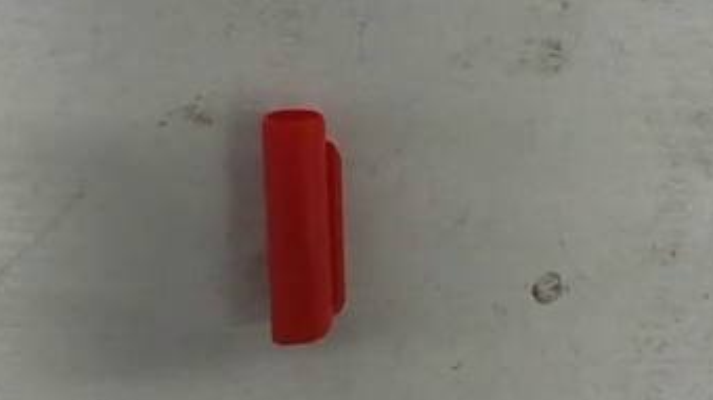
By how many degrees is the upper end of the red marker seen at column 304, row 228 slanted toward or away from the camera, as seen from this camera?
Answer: 17° toward
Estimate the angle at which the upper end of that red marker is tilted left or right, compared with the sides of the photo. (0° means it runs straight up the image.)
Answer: 3° left
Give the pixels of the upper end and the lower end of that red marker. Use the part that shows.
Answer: column 298, row 109 and column 310, row 343
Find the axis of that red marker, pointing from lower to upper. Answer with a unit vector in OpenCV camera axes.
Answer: x=-0.03, y=-0.96, z=-0.27
